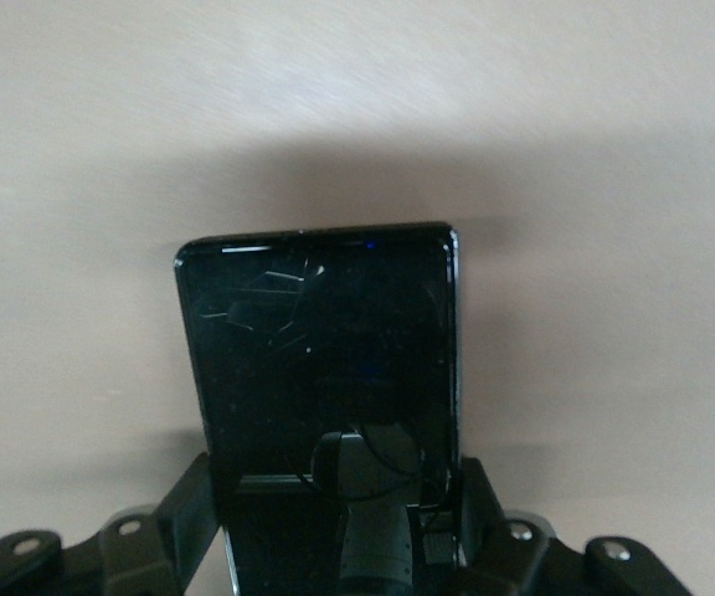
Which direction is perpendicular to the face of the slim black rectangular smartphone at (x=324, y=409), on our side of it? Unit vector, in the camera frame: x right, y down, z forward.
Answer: [-0.09, 0.25, -0.96]
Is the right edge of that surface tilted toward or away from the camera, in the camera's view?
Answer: Toward
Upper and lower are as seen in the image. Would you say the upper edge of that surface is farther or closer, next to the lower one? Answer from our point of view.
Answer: Closer
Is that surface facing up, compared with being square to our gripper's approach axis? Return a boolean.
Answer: False
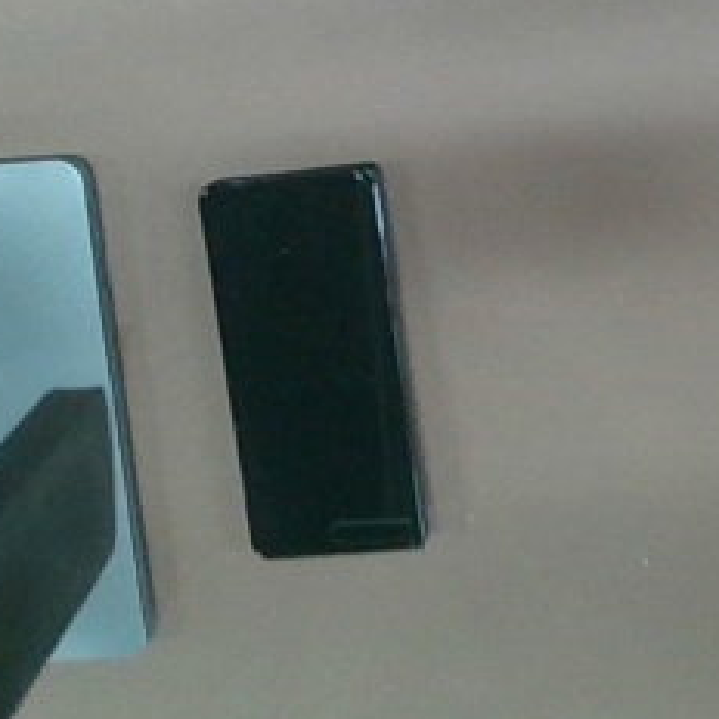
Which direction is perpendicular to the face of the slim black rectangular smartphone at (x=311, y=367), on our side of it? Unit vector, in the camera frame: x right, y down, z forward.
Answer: [-0.19, 0.39, -0.90]
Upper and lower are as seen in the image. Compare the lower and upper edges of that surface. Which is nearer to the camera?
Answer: Upper
